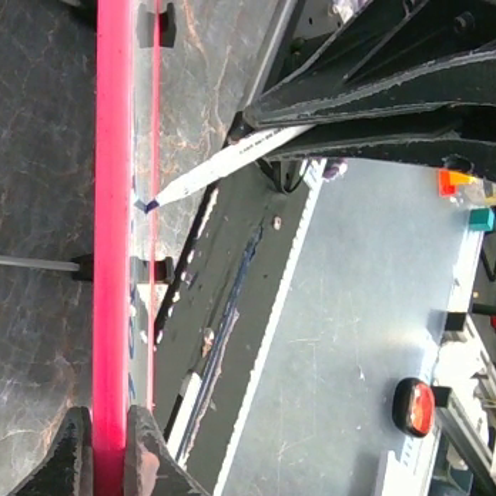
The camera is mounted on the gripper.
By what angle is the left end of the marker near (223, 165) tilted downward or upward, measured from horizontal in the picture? 28° down
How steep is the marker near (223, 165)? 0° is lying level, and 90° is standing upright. 46°
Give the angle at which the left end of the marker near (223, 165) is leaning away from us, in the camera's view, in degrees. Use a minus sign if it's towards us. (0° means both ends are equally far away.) -6
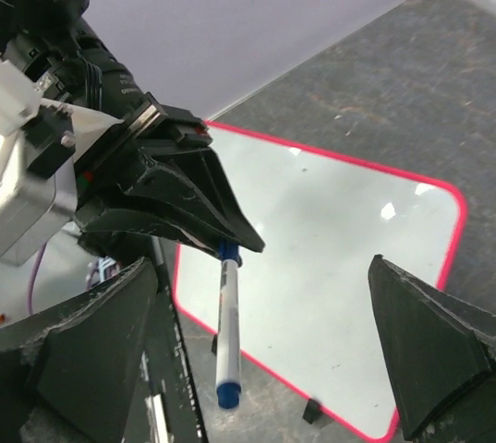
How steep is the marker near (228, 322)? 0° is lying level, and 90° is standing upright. 26°
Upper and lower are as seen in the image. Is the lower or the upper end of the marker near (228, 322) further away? Upper
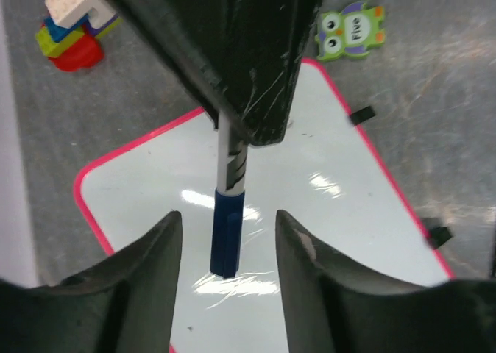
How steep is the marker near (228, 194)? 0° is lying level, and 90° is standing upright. 13°
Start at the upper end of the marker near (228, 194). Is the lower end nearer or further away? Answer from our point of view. Further away
